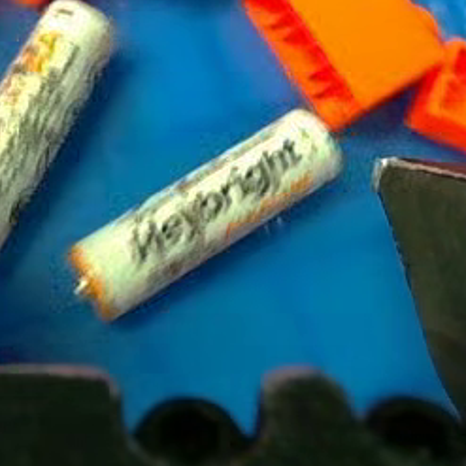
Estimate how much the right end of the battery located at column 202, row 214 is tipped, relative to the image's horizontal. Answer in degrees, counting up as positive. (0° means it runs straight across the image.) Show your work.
Ends: right column 329, row 132; left column 78, row 293
Result: 33
